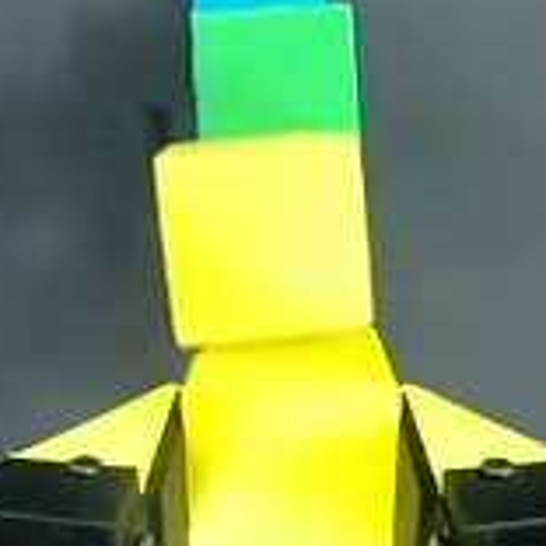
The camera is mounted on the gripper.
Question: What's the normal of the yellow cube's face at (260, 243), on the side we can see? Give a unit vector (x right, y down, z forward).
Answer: x=0.04, y=0.25, z=-0.97

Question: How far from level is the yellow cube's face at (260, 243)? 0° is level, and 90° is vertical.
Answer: 2 degrees.

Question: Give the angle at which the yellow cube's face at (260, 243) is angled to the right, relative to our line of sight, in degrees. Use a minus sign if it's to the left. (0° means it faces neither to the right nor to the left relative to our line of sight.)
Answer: 1

